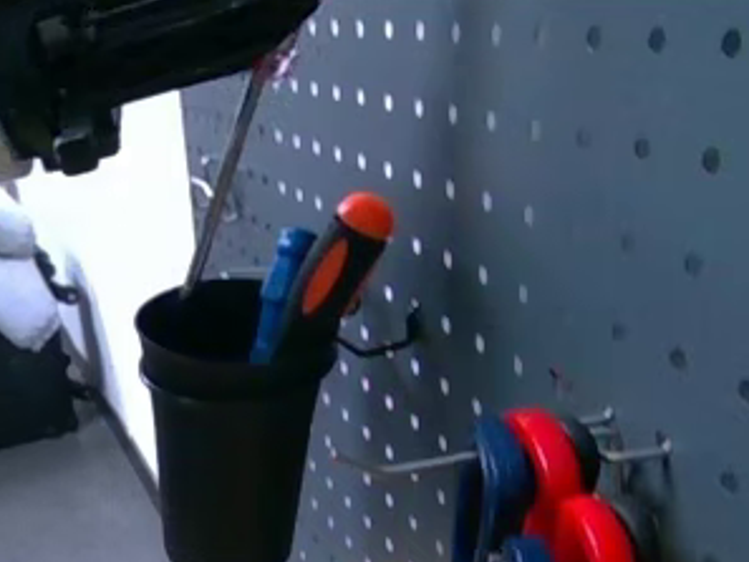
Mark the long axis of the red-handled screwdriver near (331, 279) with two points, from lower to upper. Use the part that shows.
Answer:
(287, 358) and (378, 195)
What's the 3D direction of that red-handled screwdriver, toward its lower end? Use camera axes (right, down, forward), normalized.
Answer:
x=-0.48, y=0.85, z=0.22
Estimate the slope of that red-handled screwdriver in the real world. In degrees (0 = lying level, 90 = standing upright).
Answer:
57 degrees
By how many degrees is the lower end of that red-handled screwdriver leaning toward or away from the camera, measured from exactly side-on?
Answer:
away by 14 degrees
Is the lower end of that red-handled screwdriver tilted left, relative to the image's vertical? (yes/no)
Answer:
yes
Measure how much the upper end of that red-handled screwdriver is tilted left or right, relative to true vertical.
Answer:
right by 33 degrees
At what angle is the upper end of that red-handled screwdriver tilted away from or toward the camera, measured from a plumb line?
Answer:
0 degrees
